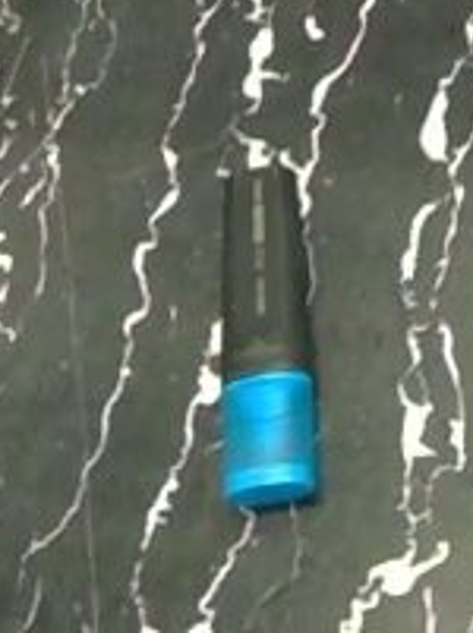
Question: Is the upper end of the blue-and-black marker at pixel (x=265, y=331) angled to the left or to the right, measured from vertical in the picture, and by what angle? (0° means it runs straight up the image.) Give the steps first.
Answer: Ends: upper (x=258, y=164); lower (x=273, y=509)
Result: 2° to the left

